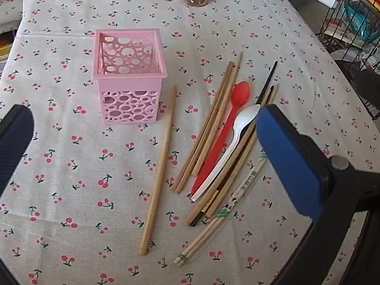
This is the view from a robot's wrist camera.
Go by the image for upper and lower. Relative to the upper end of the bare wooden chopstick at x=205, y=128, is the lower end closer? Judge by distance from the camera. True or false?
True
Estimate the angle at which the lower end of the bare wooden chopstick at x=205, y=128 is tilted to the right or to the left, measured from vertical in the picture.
Left by 23°
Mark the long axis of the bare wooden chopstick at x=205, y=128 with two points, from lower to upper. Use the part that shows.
x=175, y=192 and x=230, y=61
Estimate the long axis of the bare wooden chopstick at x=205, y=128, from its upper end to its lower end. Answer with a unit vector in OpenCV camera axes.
x=-0.35, y=0.81, z=-0.48
